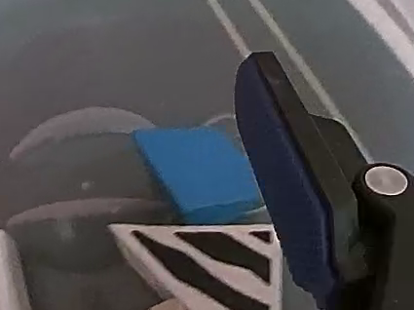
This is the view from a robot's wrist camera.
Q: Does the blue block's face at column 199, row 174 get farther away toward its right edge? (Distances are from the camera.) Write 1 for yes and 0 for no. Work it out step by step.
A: Normal (right, down, forward): [0.51, -0.69, -0.51]
Result: 1
